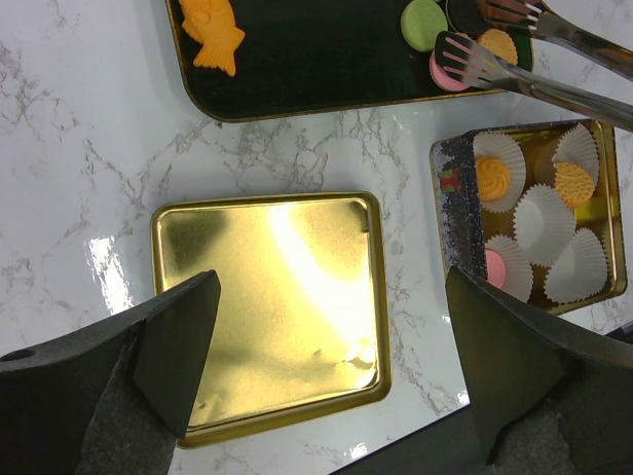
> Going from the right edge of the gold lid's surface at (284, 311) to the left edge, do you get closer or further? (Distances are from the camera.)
closer
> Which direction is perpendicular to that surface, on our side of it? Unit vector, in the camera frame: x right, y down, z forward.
[0.32, 0.05, -0.95]
